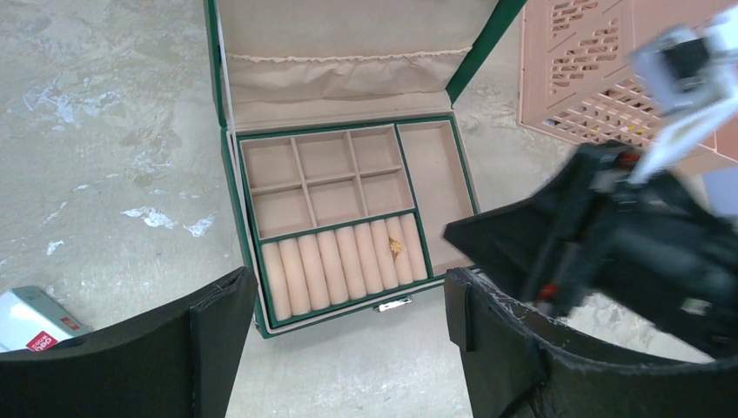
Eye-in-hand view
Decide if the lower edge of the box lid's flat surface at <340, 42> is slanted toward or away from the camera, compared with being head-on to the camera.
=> Away.
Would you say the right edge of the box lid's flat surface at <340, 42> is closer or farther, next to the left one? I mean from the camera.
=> Farther.
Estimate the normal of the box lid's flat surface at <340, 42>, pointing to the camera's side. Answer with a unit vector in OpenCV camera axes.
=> (0.36, 0.84, -0.41)
